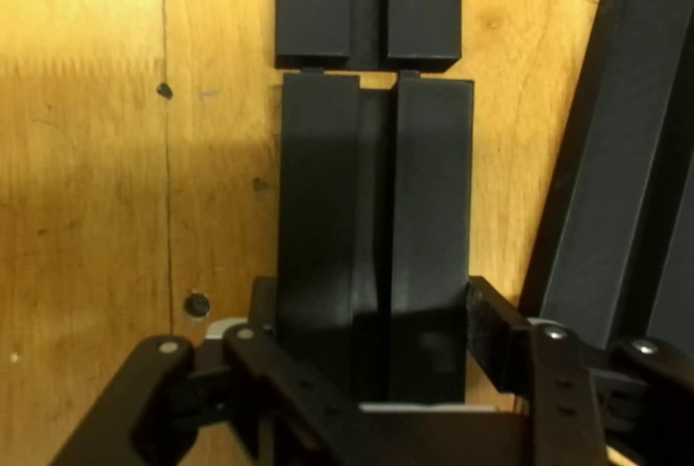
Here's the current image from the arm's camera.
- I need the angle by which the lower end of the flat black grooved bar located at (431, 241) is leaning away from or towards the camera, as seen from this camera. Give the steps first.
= Ends: lower (422, 404); upper (440, 77)
Axis, upper to lower (right, down, forward): x=-0.06, y=1.00, z=-0.06
Result: towards the camera by 3°
